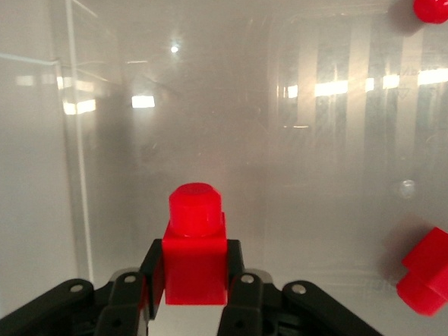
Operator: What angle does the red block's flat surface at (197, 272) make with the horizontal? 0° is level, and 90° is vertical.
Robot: 1°.
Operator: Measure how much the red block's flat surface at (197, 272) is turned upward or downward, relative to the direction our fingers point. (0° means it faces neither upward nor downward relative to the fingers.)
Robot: Downward by 3°.
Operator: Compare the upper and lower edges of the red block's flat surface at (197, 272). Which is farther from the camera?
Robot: The lower edge.
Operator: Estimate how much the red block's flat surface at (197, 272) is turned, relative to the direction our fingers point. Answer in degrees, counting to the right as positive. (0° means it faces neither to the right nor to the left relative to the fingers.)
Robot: -4
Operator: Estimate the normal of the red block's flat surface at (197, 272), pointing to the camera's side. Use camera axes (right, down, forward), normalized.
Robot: [-0.03, 0.18, -0.98]
